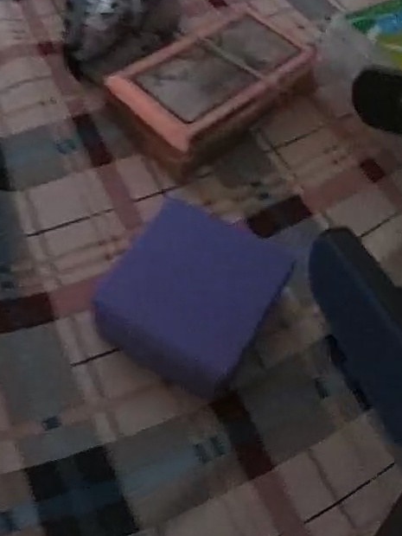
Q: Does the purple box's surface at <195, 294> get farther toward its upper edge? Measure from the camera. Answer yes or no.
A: yes
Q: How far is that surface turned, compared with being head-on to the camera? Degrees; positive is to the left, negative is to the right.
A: -5
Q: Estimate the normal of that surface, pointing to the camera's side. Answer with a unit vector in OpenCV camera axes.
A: [0.09, -0.47, -0.88]
